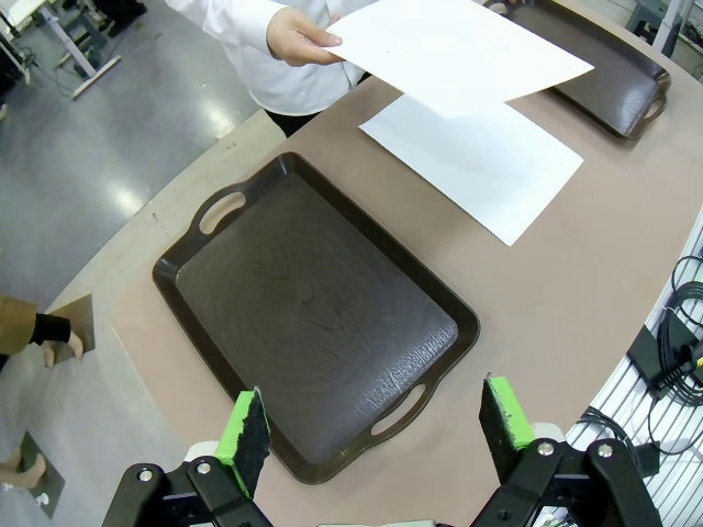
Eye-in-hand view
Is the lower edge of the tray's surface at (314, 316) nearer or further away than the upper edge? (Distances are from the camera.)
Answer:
nearer
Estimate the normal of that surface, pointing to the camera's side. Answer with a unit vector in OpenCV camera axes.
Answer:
(-0.13, -0.36, -0.92)
